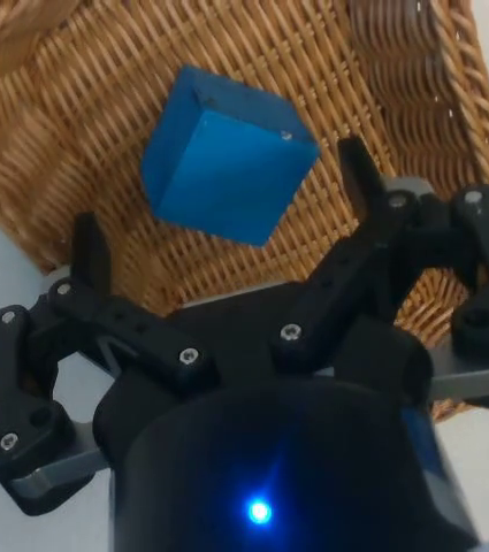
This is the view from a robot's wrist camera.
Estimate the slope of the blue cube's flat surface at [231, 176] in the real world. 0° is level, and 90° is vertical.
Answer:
4°.
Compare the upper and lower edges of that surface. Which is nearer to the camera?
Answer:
The upper edge.
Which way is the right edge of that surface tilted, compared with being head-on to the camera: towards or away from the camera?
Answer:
Away from the camera.
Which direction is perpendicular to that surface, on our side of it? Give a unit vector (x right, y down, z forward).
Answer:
x=0.19, y=0.64, z=-0.75
